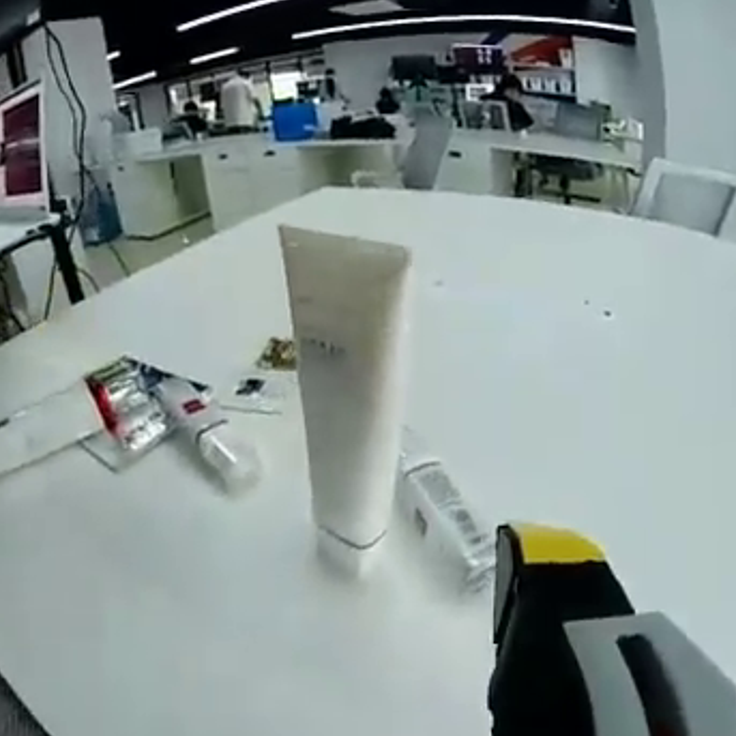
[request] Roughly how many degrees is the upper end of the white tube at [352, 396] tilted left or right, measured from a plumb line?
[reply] left by 1°
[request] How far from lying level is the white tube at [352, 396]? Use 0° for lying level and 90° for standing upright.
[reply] 85°
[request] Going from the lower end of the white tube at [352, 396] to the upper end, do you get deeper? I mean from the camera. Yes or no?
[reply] no
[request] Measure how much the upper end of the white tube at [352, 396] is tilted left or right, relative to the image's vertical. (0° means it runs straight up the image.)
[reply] left by 2°
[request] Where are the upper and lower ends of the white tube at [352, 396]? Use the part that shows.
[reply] [339, 220] and [353, 571]
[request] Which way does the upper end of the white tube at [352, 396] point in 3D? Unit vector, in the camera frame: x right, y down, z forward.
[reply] [-0.03, -0.88, -0.48]
